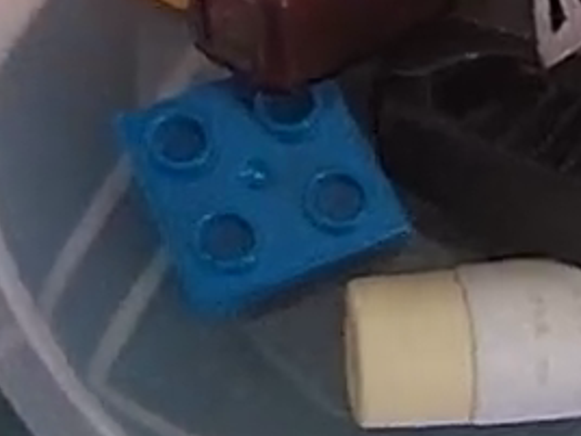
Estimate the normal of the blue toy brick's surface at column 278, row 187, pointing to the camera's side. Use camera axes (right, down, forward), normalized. [-0.04, 0.00, -1.00]
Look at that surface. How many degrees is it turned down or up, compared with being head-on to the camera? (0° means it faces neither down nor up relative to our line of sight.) up by 1 deg
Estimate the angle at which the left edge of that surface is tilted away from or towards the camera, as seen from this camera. away by 3 deg
